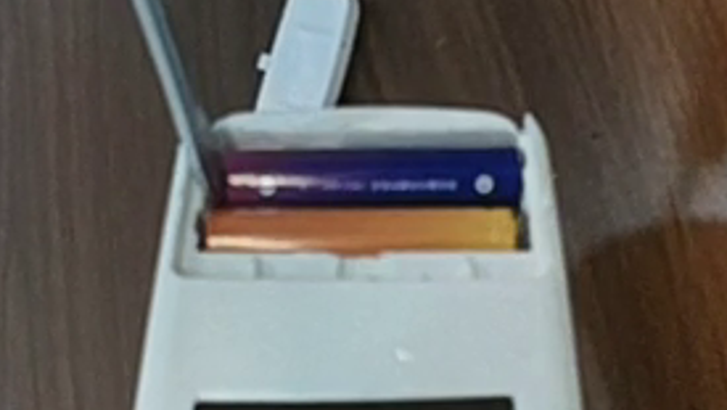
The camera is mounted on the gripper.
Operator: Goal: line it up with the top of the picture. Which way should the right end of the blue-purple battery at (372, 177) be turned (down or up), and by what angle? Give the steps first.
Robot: Ends: right (522, 175); left (223, 179)
Result: Turn it down by 1°.
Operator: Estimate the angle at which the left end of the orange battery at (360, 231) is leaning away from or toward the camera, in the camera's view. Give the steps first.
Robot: Ends: left (204, 230); right (516, 230)
Axis, right to left (right, down, forward): x=-1.00, y=0.00, z=0.00
Result: 0°.
